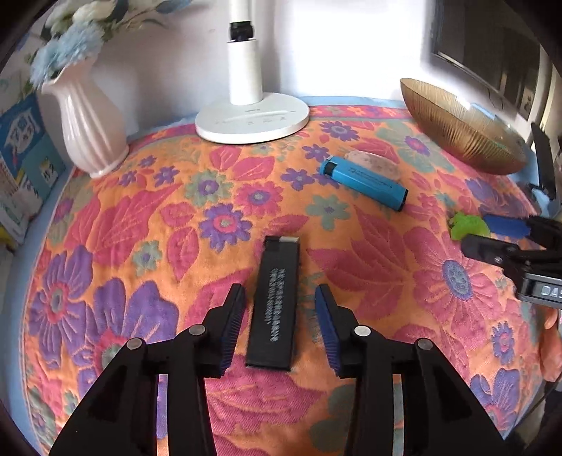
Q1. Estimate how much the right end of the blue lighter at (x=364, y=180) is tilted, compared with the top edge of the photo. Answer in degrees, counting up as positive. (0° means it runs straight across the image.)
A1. -26

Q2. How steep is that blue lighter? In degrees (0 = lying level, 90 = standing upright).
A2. 0°.

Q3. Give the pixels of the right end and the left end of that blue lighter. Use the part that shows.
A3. (x=405, y=201) and (x=322, y=161)

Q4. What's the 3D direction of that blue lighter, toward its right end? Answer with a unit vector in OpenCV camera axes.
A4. [0.81, 0.46, -0.35]

